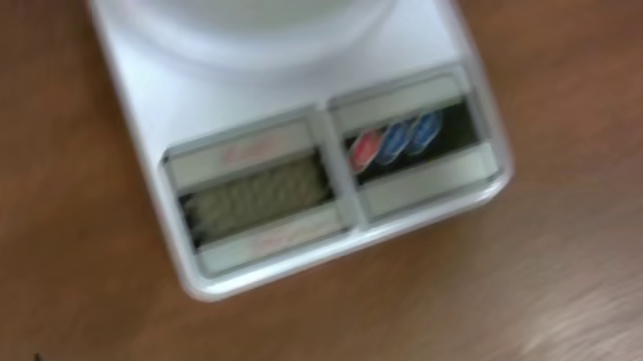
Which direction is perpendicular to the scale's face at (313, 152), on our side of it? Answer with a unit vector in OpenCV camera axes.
(0.23, -0.20, -0.95)

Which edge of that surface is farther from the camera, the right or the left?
right

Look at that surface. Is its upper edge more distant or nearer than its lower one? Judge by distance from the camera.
more distant

